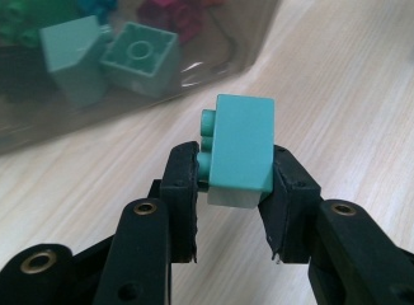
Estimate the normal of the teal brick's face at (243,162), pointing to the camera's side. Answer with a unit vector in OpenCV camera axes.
x=0.04, y=-0.22, z=-0.97
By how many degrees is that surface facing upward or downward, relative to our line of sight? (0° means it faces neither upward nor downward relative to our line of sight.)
11° up
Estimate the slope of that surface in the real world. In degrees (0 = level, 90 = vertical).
12°
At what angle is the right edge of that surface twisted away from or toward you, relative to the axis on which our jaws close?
1° away
